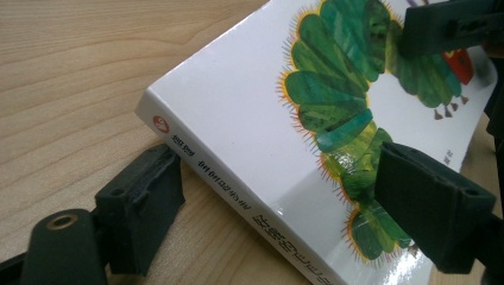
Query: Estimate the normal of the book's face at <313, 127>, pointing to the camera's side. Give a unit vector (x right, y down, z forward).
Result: x=0.44, y=-0.22, z=-0.87
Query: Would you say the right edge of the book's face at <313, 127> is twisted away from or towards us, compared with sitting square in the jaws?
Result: Away.
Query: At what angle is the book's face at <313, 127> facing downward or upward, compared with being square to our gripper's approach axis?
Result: Up by 32°.
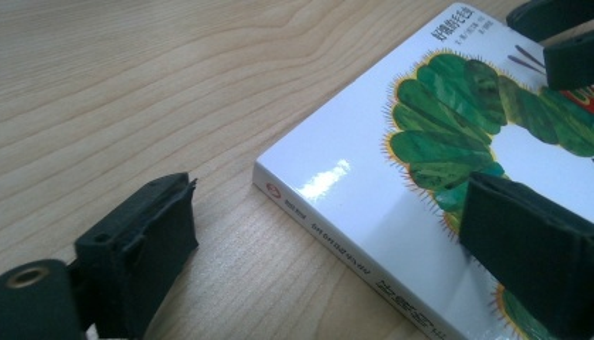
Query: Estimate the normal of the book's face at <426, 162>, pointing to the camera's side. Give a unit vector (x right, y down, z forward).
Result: x=0.19, y=-0.51, z=-0.84
